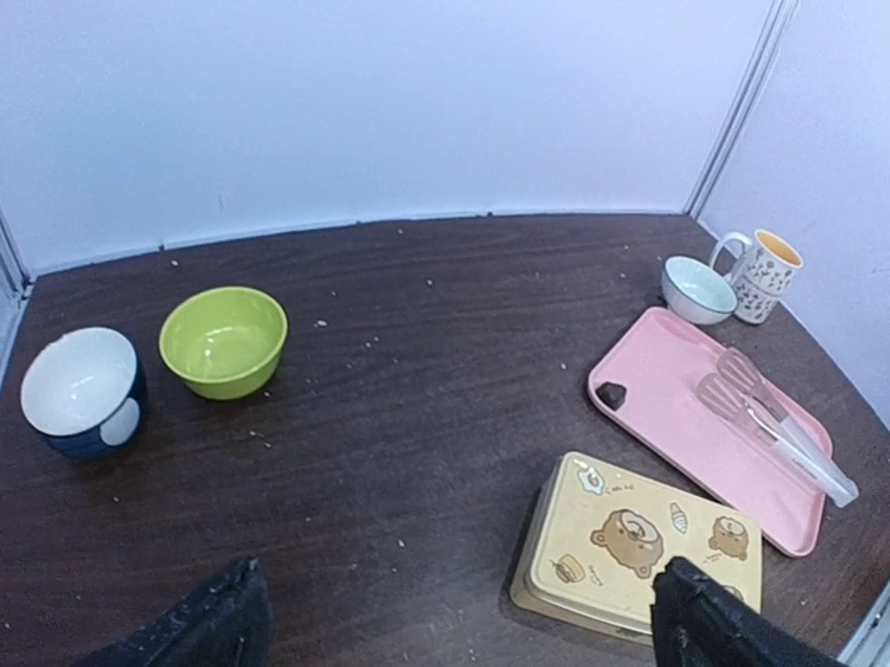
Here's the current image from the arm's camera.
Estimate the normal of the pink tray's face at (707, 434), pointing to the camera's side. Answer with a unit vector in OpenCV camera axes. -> (0.16, -0.70, -0.69)
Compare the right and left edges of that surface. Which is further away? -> right
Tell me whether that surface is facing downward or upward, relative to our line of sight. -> up
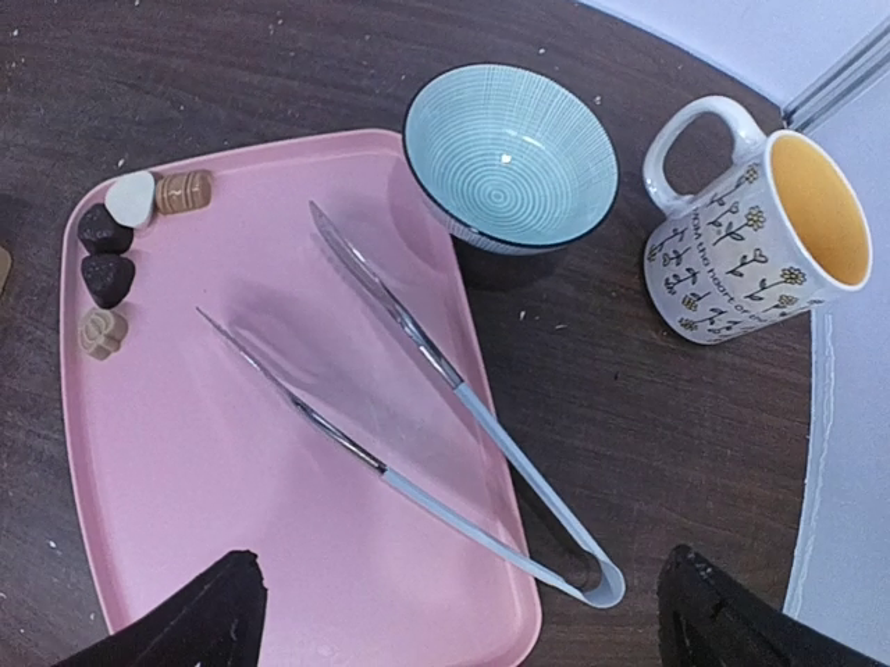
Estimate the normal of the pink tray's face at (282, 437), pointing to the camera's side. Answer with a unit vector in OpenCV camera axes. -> (0.17, -0.24, -0.96)
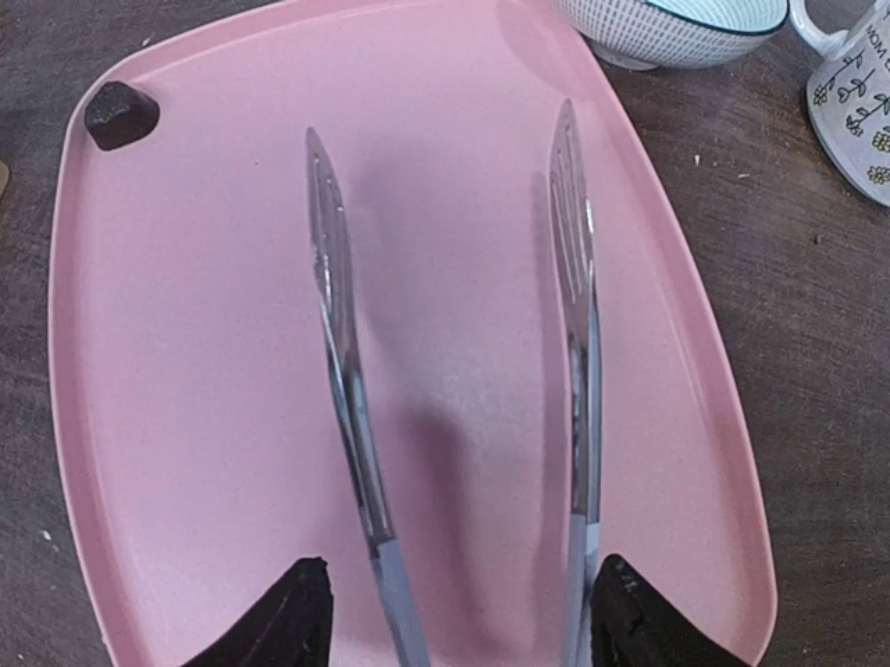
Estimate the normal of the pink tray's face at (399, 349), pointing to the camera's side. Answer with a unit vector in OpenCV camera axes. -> (0.02, -0.21, -0.98)
